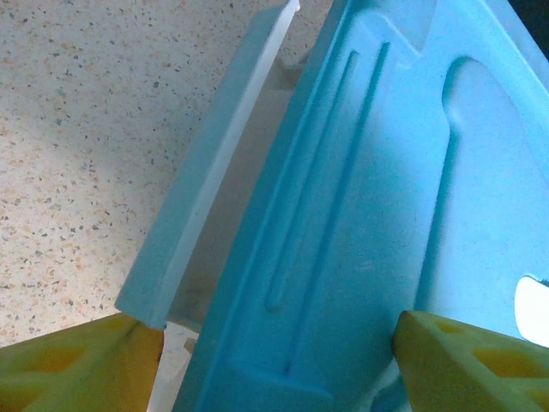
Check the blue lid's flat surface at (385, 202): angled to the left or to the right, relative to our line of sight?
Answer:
to the right
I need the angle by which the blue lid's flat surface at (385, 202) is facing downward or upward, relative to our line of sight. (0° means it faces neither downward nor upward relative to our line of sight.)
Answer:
upward by 7°
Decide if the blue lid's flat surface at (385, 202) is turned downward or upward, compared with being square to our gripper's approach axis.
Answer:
upward
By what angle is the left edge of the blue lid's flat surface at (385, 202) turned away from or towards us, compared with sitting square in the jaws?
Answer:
towards us by 30°
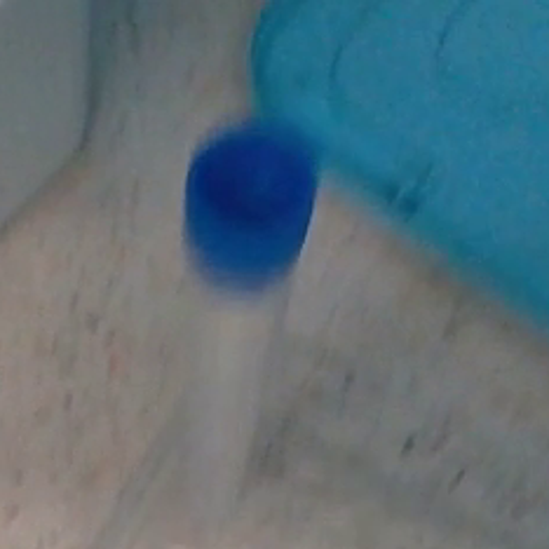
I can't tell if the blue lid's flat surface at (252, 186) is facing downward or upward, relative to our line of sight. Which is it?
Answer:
upward
